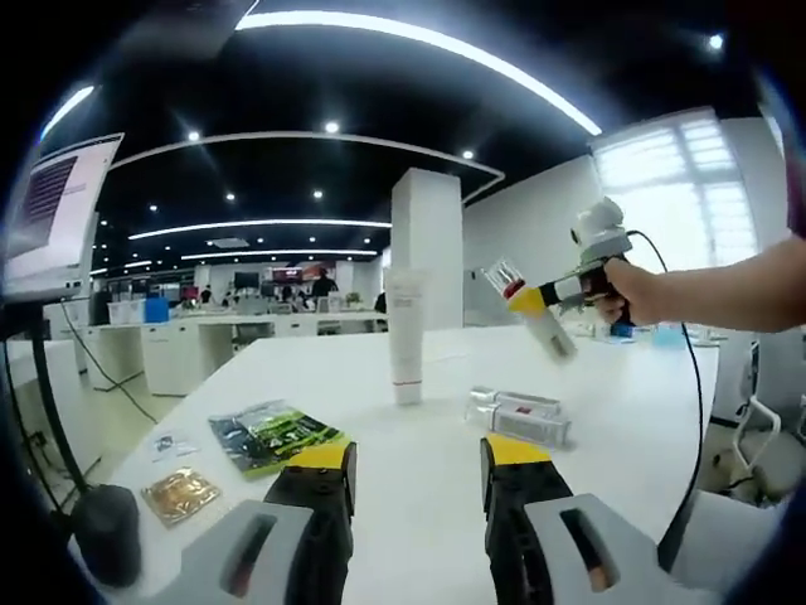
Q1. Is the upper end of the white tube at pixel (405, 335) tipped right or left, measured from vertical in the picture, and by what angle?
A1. 2° left

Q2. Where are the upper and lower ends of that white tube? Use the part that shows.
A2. (403, 267) and (407, 403)

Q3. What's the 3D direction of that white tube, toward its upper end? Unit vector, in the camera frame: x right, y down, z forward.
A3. [-0.03, -1.00, 0.00]

